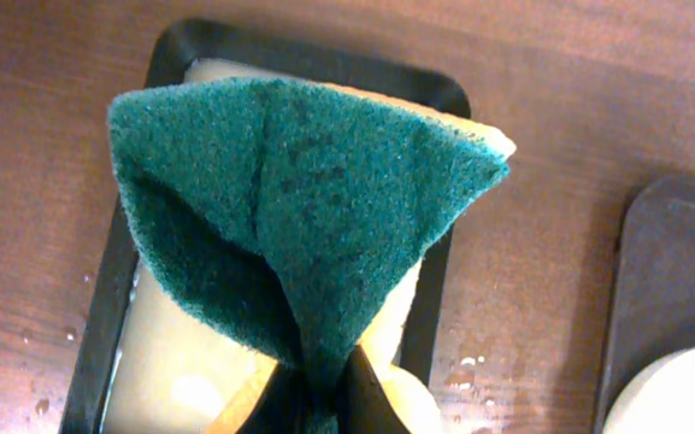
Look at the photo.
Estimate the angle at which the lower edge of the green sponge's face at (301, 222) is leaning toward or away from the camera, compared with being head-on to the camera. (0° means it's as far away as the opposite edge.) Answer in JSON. {"direction": "toward", "degrees": 1}
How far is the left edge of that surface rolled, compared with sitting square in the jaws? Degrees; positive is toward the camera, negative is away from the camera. -2
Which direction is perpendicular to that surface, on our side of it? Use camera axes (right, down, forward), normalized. [0.02, -0.02, -1.00]
